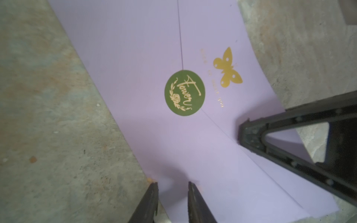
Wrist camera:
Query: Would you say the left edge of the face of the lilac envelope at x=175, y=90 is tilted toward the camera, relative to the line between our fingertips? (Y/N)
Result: Y
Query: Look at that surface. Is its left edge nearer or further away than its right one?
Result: Nearer
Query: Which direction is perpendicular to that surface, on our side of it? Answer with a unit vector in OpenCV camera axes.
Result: (0.28, 0.01, -0.96)
